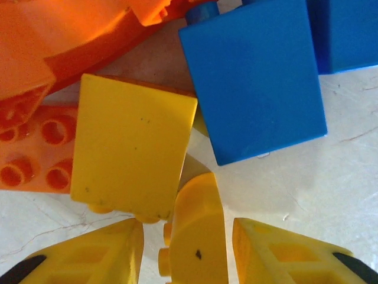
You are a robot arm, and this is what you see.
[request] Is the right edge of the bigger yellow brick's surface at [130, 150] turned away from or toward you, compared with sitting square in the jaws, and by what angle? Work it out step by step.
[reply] Normal (right, down, forward): (-0.02, 0.26, -0.97)
Line between the fingertips: (1.00, -0.01, 0.01)
Result: Toward by 2 degrees.
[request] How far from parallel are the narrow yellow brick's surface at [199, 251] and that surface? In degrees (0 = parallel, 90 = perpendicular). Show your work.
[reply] Normal (right, down, forward): (-0.01, 0.17, -0.98)
Other normal: (-0.02, 0.26, -0.97)
Result: 5 degrees.
